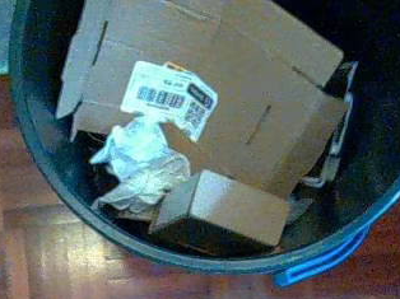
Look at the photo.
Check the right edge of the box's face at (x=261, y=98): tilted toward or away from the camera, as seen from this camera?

Toward

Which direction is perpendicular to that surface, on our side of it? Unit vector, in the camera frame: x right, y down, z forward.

(-0.64, 0.07, -0.77)

